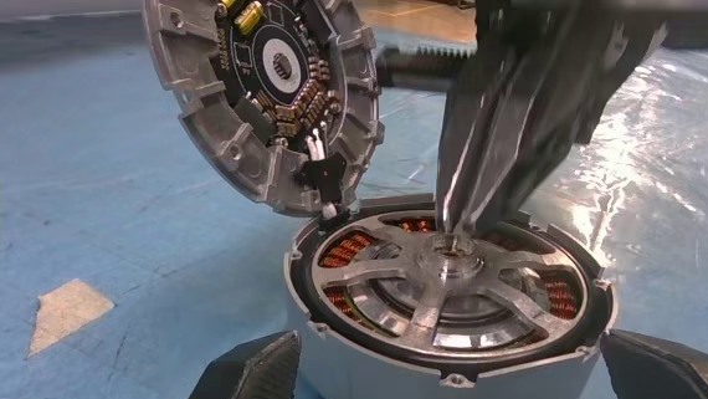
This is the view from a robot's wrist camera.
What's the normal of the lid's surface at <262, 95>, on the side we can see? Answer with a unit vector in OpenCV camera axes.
[0.80, -0.10, -0.59]
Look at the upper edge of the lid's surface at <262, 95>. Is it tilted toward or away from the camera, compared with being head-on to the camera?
away
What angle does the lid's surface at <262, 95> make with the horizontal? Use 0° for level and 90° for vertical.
68°
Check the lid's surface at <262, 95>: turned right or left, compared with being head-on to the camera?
right
